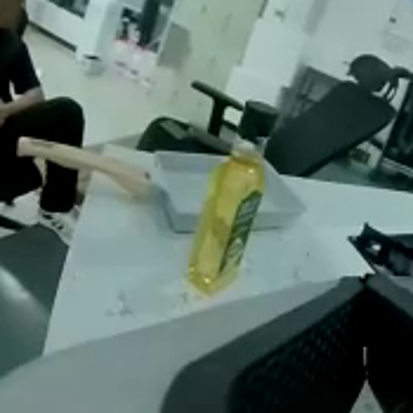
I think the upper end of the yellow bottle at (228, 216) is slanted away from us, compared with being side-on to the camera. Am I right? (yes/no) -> no
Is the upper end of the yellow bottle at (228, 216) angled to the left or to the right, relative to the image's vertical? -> to the right
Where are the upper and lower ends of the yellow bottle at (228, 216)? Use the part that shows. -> (252, 144) and (204, 293)
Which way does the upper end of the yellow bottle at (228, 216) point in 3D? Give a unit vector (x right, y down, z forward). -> (0.25, -0.85, -0.46)
